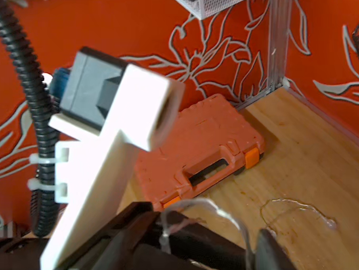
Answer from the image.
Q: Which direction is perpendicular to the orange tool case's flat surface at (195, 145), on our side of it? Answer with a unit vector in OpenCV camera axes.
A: [-0.20, -0.65, -0.74]
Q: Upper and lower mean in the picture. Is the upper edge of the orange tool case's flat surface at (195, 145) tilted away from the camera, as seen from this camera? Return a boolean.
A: True
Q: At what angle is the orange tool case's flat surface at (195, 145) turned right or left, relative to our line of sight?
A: 12° left.
